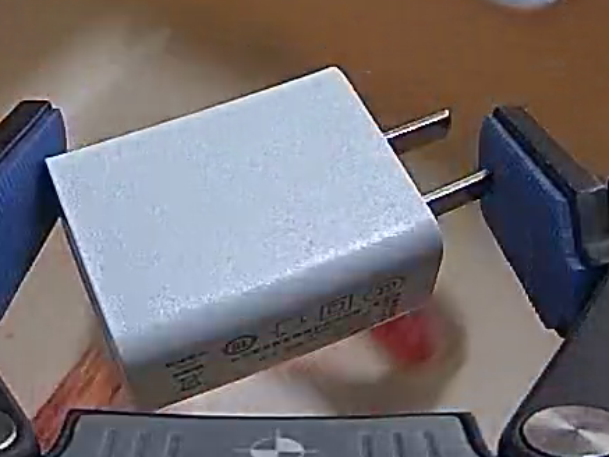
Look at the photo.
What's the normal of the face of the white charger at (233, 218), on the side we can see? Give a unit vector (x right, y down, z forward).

x=0.00, y=-0.51, z=-0.86

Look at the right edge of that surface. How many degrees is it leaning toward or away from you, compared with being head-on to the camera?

4° toward me

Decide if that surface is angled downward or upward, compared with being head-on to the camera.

upward

